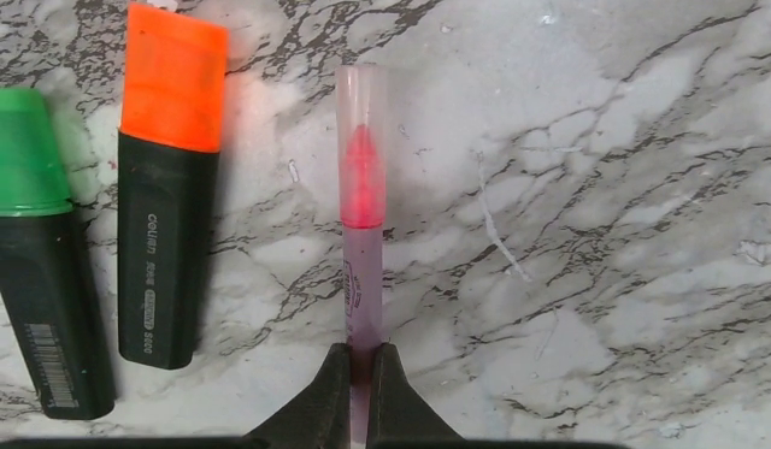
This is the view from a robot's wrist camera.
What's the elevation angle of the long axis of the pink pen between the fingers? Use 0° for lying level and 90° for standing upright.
2°
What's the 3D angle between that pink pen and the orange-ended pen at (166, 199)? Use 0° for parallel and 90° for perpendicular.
14°
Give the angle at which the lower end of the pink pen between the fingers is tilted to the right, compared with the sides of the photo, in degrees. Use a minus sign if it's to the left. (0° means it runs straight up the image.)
0
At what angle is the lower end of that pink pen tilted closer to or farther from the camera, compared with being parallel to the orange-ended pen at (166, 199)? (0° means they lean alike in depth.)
2° closer
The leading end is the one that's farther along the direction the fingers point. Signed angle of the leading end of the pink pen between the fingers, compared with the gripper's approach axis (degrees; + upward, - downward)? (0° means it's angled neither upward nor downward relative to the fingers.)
62
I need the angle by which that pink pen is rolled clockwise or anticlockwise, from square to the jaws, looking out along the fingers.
1° clockwise
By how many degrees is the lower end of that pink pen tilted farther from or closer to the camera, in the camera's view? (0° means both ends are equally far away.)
16° farther
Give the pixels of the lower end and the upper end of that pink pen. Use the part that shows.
(364, 384) and (362, 65)
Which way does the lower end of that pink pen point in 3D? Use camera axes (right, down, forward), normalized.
x=-0.01, y=0.97, z=0.23
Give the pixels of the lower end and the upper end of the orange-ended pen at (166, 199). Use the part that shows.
(154, 367) and (181, 15)
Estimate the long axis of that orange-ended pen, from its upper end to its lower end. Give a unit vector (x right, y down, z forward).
x=-0.25, y=0.94, z=0.25
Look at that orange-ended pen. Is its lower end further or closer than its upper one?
further
